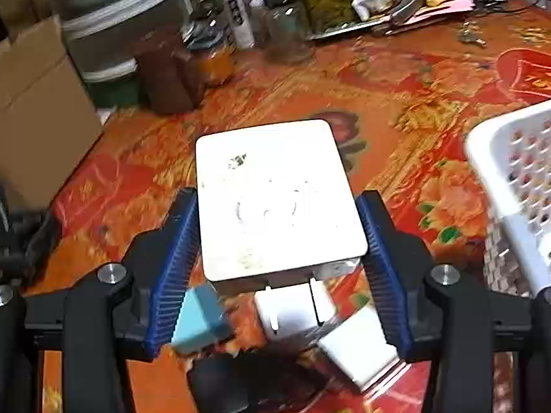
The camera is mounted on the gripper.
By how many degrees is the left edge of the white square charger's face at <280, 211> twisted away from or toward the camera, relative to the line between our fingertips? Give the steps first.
Normal (right, down, forward): x=-0.05, y=-0.40, z=-0.91
Line between the fingertips: x=1.00, y=0.00, z=0.01
Result: 3 degrees away from the camera

